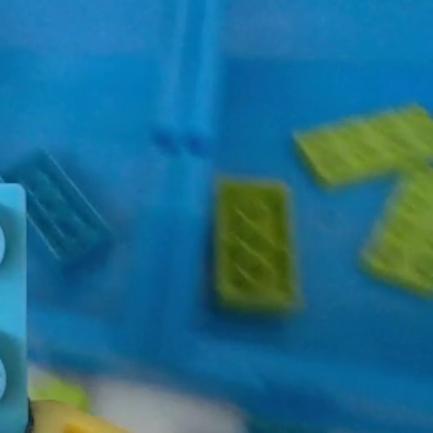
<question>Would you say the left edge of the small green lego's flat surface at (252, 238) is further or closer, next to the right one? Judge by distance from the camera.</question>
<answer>closer</answer>
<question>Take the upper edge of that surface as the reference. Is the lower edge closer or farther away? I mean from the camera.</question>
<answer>closer</answer>
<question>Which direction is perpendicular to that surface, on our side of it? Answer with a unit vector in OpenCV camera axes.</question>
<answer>x=0.22, y=-0.45, z=-0.87</answer>
